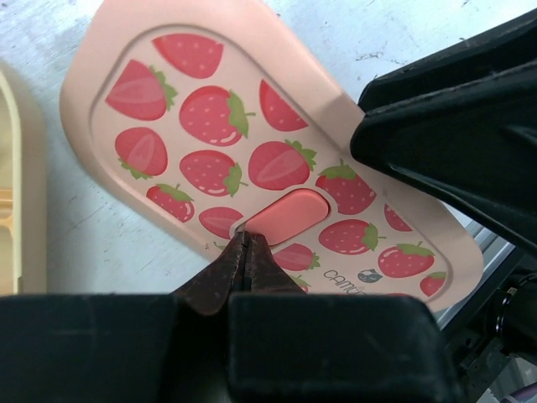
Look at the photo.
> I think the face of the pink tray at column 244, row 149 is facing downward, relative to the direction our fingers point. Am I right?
No
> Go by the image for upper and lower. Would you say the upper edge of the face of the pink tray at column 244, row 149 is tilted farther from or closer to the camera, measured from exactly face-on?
Closer to the camera
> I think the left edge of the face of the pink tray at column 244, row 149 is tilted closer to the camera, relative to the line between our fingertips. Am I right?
No
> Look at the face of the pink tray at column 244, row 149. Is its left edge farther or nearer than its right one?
Farther
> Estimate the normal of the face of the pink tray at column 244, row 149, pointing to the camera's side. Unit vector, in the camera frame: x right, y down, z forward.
(-0.17, 0.64, -0.75)
